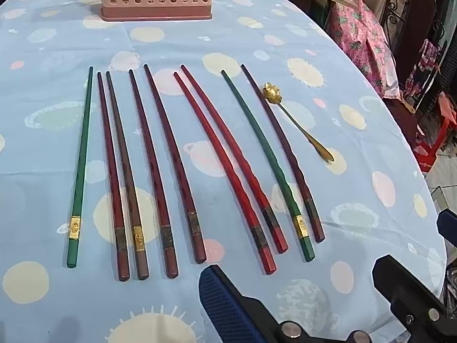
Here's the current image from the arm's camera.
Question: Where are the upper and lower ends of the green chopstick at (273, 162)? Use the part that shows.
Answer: (221, 70) and (311, 260)

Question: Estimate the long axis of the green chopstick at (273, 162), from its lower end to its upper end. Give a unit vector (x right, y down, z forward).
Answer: (-0.32, -0.80, 0.50)

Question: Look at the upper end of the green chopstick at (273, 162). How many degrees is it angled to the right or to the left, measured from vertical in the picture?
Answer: 25 degrees to the left.

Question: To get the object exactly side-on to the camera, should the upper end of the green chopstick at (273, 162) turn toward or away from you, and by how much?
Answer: Turn it 32 degrees toward me.

